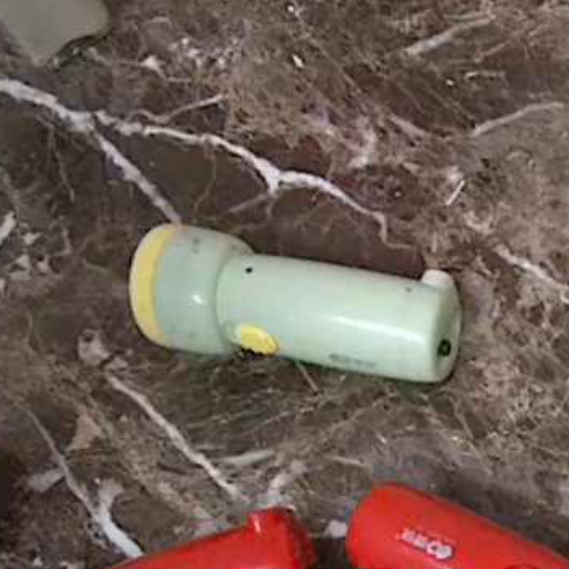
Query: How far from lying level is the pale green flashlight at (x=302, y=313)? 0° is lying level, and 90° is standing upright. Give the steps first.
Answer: Ends: right (x=458, y=344); left (x=129, y=279)
Axis, left to right (right, down, forward): x=0.90, y=0.13, z=-0.42
Up: x=-0.40, y=-0.49, z=-0.77
Result: 6°.
